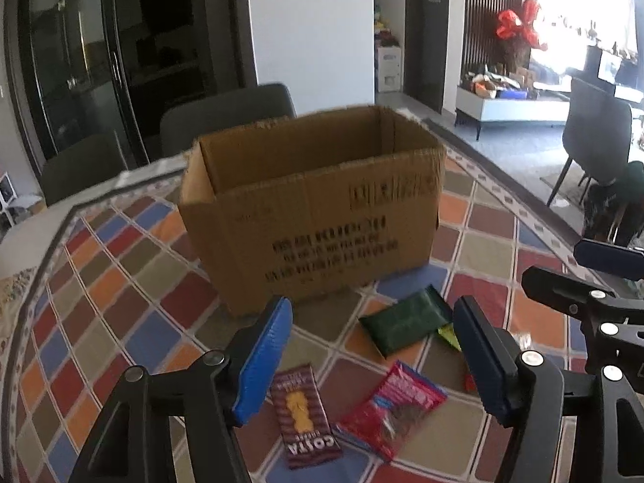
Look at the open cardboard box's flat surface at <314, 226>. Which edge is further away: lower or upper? the lower edge
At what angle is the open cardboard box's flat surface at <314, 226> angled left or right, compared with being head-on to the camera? 16° right
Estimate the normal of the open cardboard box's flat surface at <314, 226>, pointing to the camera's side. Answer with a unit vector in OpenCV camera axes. [0.23, 0.65, -0.73]
